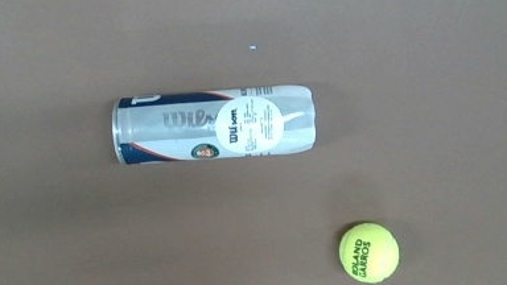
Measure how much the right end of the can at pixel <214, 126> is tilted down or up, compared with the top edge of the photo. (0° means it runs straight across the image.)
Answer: Up by 4 degrees
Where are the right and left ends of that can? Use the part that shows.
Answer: <315, 118> and <112, 134>
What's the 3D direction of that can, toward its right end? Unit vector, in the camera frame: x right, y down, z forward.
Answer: x=1.00, y=-0.08, z=0.03
